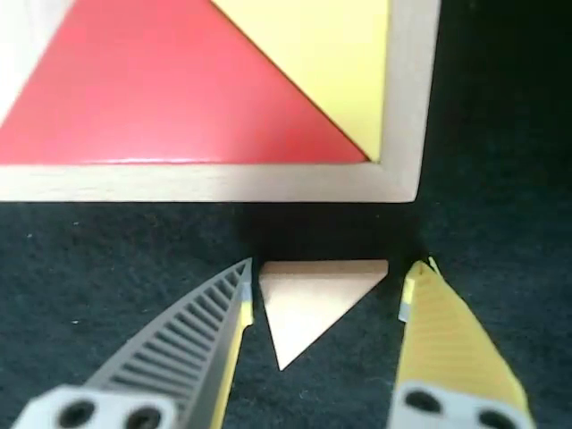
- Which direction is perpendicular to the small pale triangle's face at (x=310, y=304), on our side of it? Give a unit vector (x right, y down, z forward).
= (-0.12, 0.41, -0.90)
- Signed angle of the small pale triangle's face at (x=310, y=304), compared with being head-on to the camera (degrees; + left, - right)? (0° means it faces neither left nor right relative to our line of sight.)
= 5
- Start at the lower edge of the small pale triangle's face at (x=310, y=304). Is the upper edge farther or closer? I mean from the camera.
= Closer
